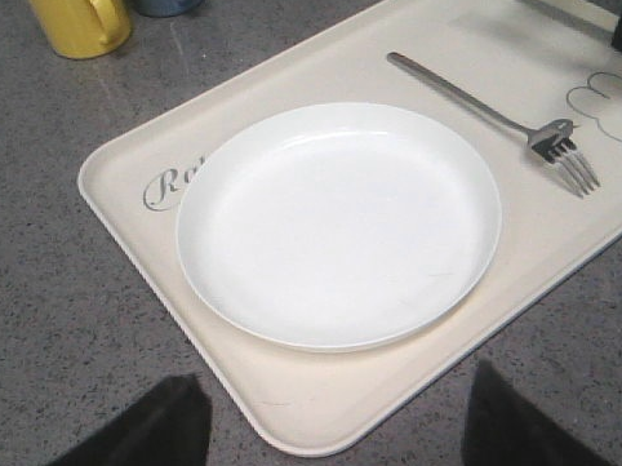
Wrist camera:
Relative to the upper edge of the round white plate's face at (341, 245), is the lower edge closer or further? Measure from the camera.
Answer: Closer
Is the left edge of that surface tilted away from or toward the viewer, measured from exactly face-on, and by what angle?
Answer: 6° away
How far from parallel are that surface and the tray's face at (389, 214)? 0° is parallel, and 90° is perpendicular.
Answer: 1°
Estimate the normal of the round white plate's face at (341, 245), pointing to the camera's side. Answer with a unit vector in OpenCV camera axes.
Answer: (-0.12, -0.64, -0.76)
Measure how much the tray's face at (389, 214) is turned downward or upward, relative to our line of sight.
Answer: 43° up
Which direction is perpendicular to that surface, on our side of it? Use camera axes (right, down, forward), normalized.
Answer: (-0.11, -0.65, -0.75)
